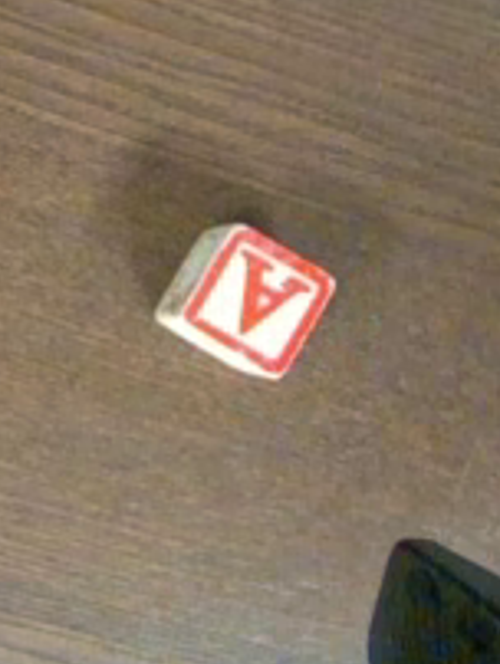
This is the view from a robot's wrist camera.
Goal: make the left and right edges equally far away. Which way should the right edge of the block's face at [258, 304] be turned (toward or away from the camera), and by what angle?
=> Turn it toward the camera by 17°
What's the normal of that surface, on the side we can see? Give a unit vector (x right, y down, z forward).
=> [0.29, 0.04, -0.96]
